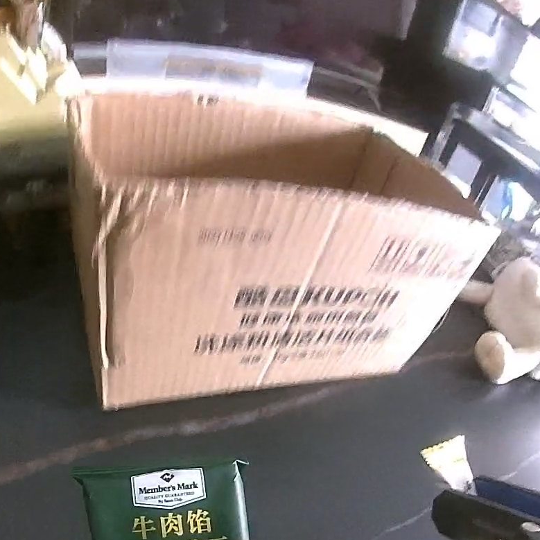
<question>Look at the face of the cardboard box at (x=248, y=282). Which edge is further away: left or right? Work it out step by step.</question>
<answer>Normal (right, down, forward): [0.35, 0.64, -0.68]
Result: Right.</answer>
